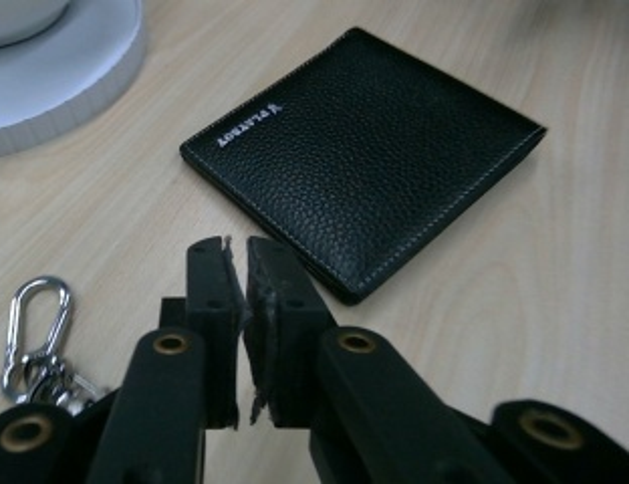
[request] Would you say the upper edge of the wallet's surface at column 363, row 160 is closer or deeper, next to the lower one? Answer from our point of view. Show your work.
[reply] Normal (right, down, forward): [0.11, -0.52, -0.85]
Result: Deeper.
